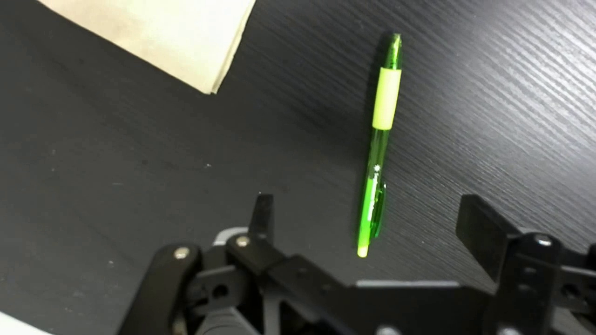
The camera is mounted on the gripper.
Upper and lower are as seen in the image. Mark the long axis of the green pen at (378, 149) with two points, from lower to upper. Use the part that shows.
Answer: (363, 258) and (394, 33)
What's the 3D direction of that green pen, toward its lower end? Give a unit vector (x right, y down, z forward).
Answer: [-0.02, 0.89, 0.46]
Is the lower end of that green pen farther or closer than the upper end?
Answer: Farther
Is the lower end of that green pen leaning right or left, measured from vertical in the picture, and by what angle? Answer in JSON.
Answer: {"direction": "left", "degrees": 8}
